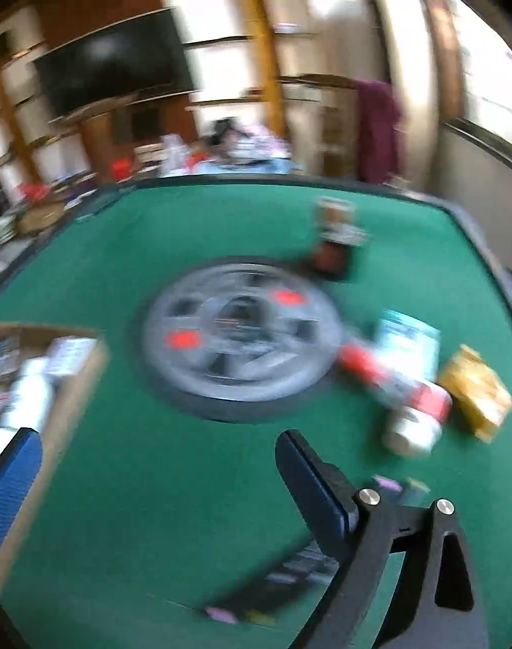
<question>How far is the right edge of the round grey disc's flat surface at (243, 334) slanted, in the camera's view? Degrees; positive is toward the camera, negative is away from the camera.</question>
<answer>2</answer>
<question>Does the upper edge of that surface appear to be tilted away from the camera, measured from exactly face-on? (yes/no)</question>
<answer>yes</answer>
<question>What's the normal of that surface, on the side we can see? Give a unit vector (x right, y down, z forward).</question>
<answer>[0.00, -0.70, -0.72]</answer>
